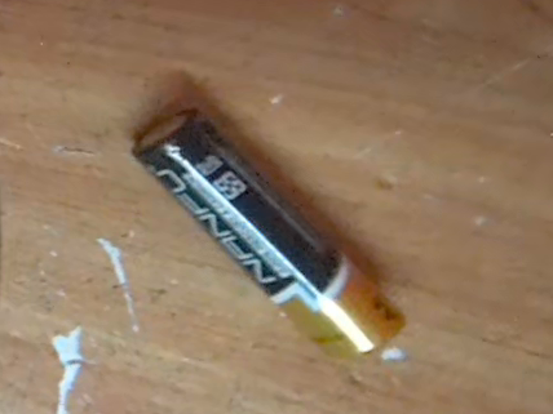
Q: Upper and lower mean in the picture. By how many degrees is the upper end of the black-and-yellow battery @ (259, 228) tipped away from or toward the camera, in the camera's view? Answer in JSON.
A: {"direction": "toward", "degrees": 18}
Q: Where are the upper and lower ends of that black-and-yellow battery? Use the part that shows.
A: (156, 122) and (378, 350)
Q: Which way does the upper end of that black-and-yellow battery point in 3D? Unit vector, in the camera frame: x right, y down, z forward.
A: x=-0.58, y=-0.76, z=-0.29
